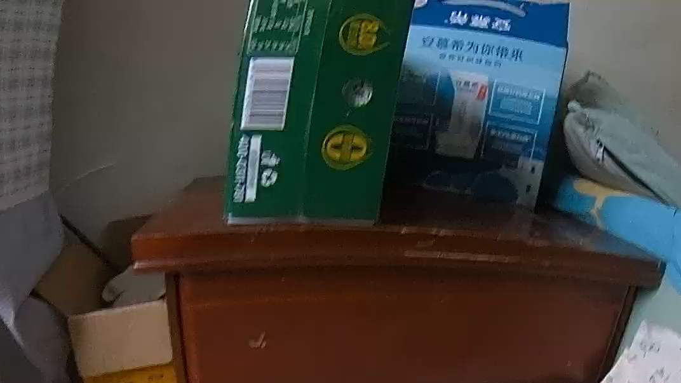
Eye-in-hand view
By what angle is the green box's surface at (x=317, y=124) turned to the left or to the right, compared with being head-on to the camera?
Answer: Right by 1°
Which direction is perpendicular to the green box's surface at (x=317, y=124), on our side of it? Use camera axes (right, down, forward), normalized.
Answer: [0.07, 0.13, -0.99]
